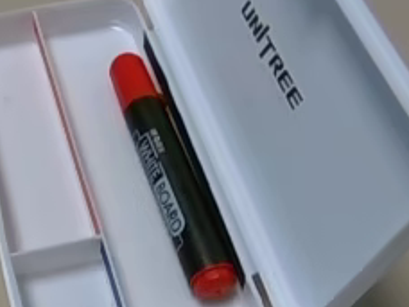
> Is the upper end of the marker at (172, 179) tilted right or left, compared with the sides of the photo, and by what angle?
22 degrees left.
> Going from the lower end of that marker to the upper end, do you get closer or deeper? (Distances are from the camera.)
Deeper.
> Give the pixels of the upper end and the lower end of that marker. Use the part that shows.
(122, 54) and (220, 299)
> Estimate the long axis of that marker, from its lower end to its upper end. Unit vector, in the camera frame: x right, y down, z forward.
(-0.33, -0.73, 0.60)
